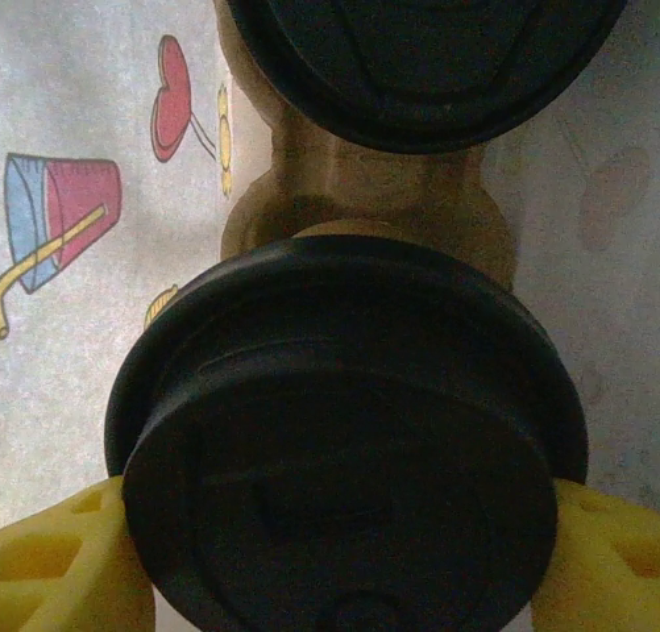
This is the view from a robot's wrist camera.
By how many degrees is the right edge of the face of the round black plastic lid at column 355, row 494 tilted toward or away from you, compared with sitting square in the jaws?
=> 2° toward me.
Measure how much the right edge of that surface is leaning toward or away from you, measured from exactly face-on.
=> 0°.
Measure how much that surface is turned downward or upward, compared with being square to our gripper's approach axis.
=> 2° upward.
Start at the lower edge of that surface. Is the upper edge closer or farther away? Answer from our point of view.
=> Closer.
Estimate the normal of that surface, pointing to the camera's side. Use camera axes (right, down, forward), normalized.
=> [-0.05, 0.40, -0.92]
